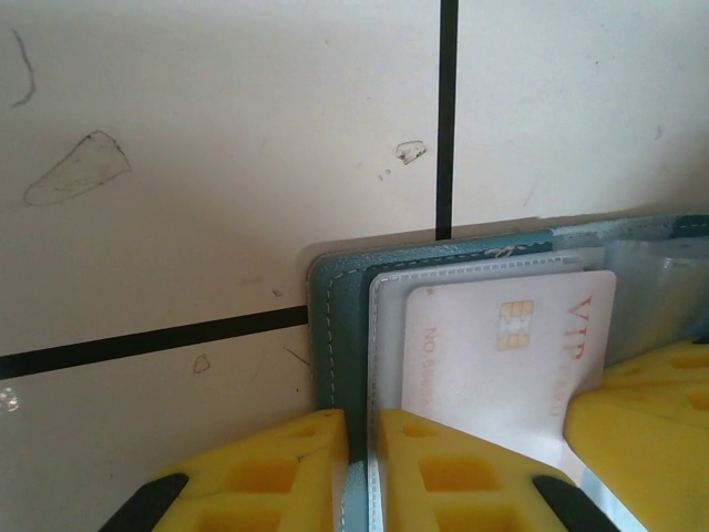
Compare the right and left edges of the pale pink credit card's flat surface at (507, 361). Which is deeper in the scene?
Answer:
The right edge.
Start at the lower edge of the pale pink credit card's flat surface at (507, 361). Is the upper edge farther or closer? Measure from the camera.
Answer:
Closer.
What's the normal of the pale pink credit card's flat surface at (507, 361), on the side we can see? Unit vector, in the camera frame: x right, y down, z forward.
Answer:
(0.29, 0.24, -0.93)
